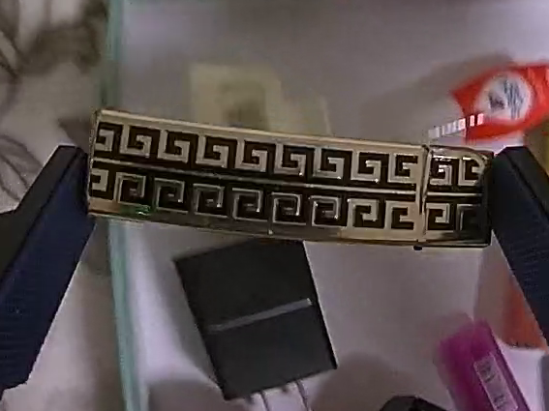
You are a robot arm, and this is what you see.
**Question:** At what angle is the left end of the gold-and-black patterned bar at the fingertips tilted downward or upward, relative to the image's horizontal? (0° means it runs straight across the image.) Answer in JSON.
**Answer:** {"direction": "up", "degrees": 7}

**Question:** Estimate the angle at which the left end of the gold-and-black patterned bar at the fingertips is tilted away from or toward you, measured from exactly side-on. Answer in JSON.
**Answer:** {"direction": "toward", "degrees": 5}

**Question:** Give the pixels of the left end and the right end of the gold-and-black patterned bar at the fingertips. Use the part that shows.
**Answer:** (88, 158) and (489, 206)

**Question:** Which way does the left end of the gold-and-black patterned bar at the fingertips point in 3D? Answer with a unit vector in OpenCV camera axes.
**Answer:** (-0.99, -0.12, -0.06)

